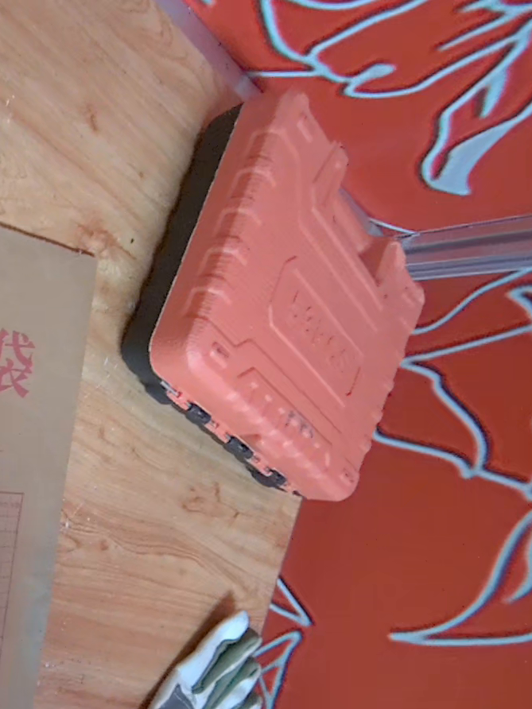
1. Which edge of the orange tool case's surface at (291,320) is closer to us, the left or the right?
left
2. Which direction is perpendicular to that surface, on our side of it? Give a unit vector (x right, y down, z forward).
[0.89, 0.05, -0.45]
